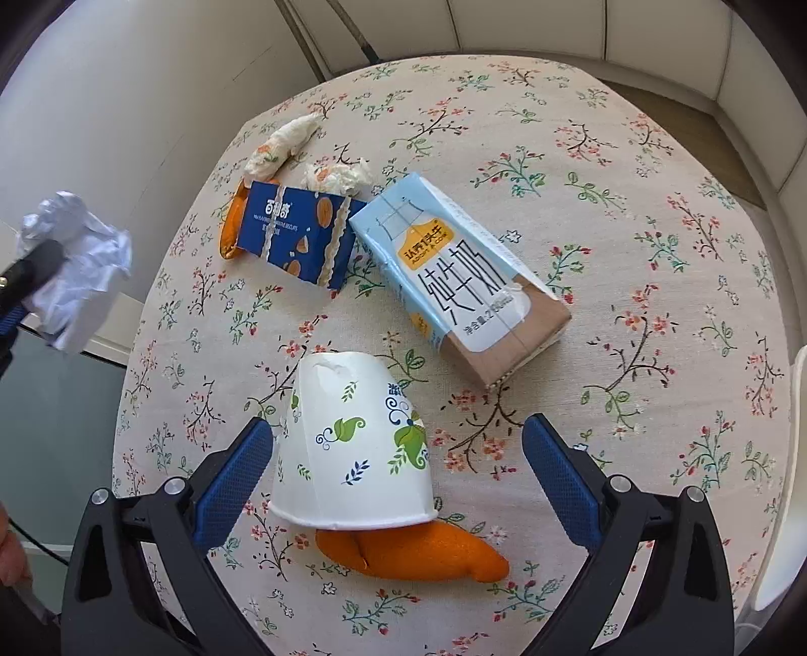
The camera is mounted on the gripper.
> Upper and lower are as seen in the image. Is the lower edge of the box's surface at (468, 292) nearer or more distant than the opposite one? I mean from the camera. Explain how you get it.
Normal (right, down, forward): (-0.36, -0.28, -0.89)
Result: nearer
